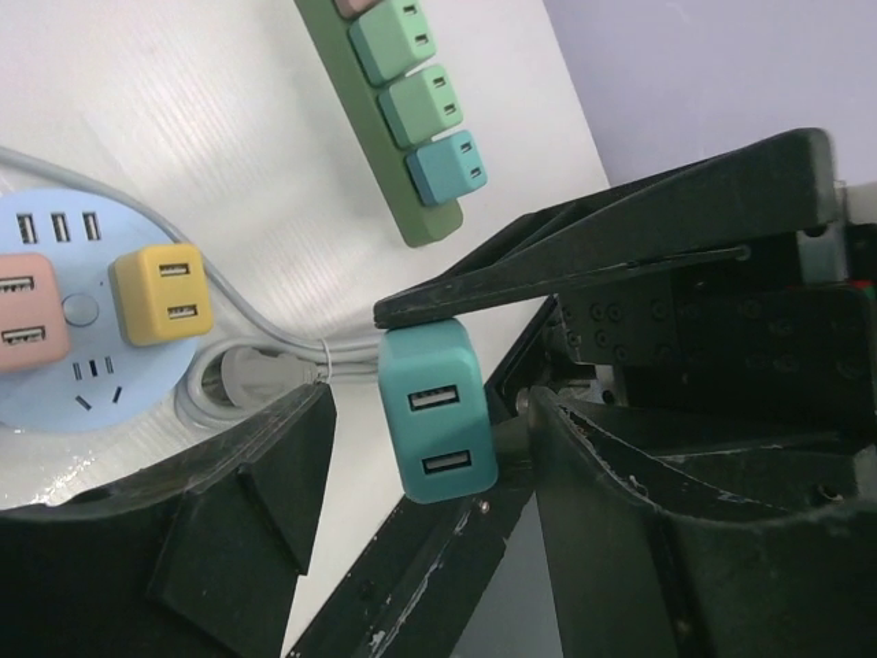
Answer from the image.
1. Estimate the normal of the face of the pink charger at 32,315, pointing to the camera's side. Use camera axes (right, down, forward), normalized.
[0.71, -0.05, -0.70]
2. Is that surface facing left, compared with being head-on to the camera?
no
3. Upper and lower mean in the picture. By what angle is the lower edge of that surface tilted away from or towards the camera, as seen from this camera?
4° towards the camera
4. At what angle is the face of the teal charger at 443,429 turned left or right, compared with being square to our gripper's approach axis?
7° right
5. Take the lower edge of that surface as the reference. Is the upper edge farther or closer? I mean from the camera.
closer
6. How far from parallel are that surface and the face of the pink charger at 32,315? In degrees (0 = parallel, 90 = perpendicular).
44°
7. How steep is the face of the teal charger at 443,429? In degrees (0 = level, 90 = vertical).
45°
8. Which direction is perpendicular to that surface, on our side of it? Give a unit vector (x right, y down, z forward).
[0.07, 0.22, -0.97]
